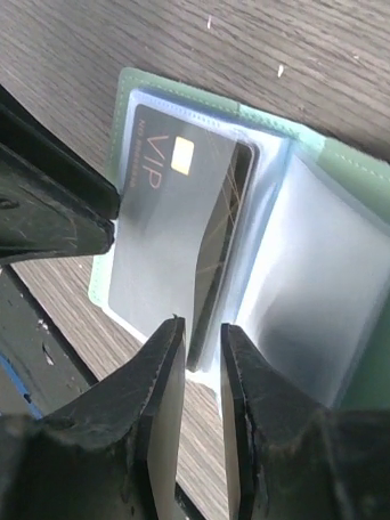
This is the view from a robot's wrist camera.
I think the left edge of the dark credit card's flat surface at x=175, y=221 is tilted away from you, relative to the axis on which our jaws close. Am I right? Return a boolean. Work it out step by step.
Normal (right, down, forward): [-0.69, 0.17, -0.70]
Line between the fingertips: [1.00, 0.00, -0.03]
Result: true
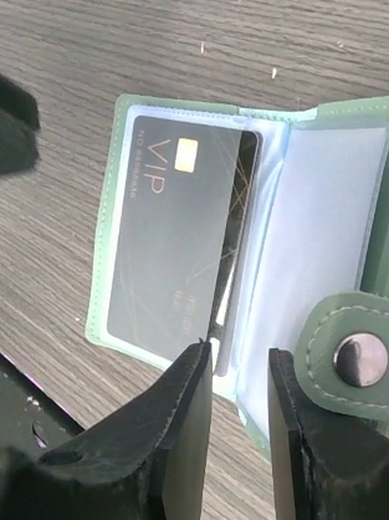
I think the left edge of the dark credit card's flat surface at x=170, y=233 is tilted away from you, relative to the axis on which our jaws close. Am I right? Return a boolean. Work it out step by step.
Normal (right, down, forward): [-0.62, 0.03, -0.78]
Line between the fingertips: [1.00, 0.00, -0.09]
Result: true
